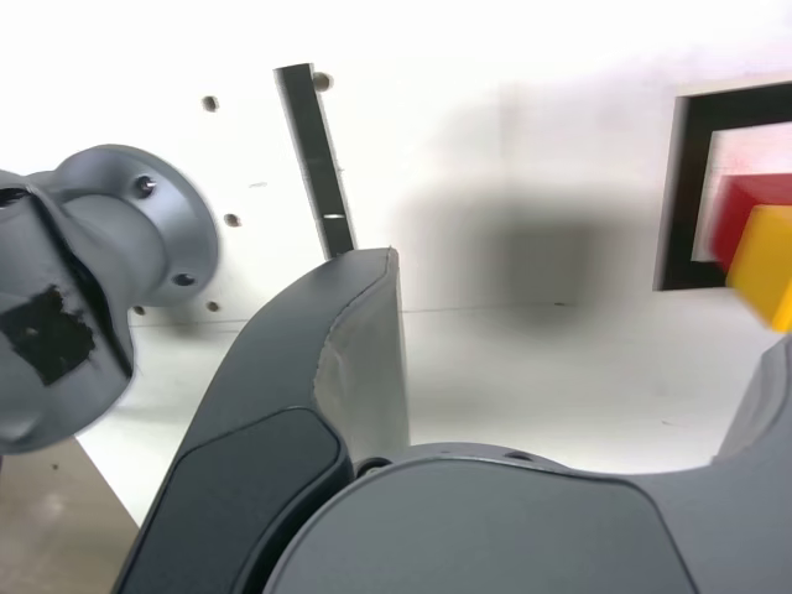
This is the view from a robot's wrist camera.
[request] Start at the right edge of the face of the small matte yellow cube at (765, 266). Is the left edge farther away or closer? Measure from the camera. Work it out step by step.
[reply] Normal (right, down, forward): x=-0.98, y=0.00, z=0.19
Result: Farther away.
